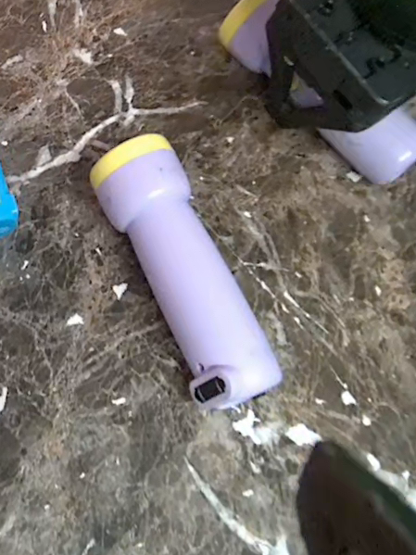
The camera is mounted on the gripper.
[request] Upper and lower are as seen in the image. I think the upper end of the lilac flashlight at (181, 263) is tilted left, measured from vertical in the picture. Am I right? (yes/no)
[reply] Yes.
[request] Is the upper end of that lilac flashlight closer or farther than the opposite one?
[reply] Farther.
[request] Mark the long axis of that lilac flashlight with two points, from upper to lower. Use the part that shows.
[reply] (120, 144) and (250, 399)
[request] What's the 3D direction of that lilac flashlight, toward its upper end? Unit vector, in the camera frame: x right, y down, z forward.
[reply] [-0.45, -0.88, 0.16]
